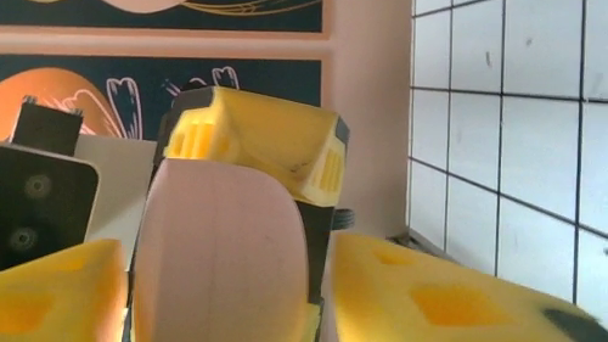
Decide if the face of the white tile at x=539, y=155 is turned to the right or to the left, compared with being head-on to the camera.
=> to the left
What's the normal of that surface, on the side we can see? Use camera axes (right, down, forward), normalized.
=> [-0.98, 0.01, -0.22]
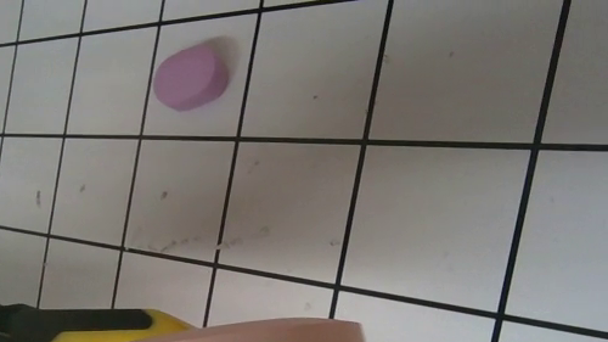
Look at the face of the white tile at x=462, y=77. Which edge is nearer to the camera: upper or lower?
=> the lower edge
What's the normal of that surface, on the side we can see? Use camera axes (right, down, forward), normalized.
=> [-0.36, -0.26, -0.90]
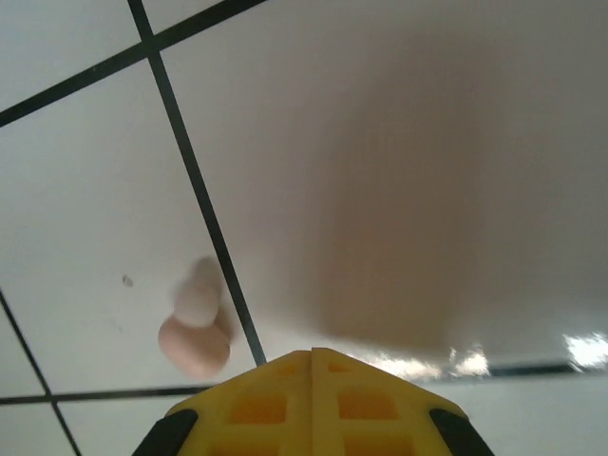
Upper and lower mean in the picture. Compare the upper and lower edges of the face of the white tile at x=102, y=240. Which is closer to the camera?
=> the upper edge
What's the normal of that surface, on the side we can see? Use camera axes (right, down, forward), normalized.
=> [-0.29, 0.27, -0.92]
